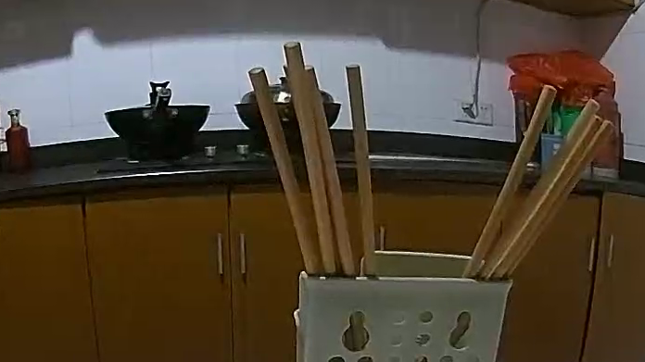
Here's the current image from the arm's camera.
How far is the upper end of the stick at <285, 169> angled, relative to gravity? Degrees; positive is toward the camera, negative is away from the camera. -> 21
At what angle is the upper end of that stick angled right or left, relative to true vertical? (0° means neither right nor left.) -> left by 15 deg
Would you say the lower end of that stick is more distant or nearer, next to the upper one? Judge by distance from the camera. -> more distant
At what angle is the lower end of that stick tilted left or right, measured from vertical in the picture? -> right by 16 deg
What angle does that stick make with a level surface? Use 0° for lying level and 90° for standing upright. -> 65 deg
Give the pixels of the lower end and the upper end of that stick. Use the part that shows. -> <313, 272> and <254, 68>
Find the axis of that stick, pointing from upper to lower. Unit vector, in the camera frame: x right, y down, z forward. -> [0.20, 0.88, 0.42]
